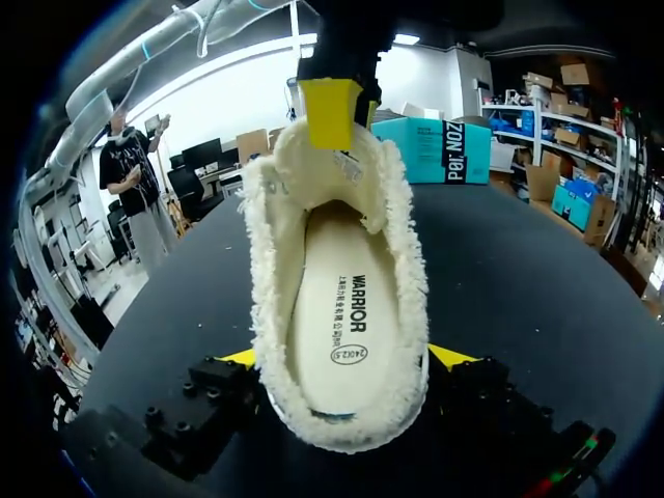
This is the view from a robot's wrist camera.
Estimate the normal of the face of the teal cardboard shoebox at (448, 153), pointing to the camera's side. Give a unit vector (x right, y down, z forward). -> (0.05, 0.52, -0.86)
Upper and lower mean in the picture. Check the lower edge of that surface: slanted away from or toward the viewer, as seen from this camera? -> Away
